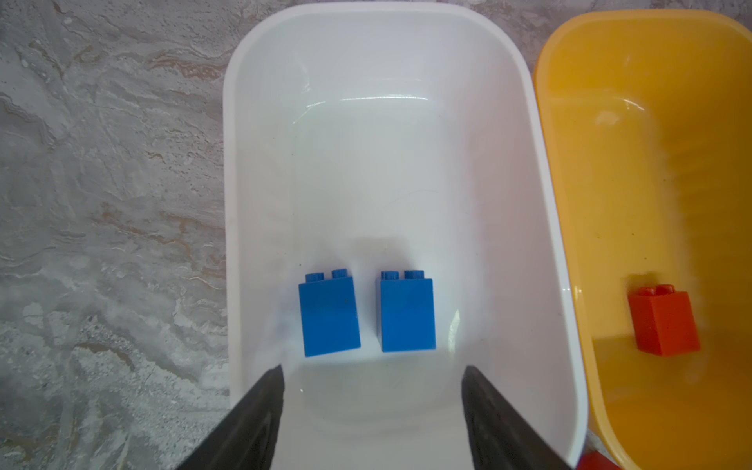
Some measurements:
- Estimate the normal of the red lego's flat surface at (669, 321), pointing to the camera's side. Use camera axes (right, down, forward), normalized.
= (0.07, -0.12, -0.99)
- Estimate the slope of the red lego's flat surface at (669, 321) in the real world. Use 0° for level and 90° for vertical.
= 1 deg
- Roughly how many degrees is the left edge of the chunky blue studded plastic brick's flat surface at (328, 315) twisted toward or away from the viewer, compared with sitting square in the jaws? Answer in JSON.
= {"direction": "toward", "degrees": 3}
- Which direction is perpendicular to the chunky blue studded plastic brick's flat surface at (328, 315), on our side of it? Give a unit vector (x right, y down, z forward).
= (0.08, -0.13, -0.99)
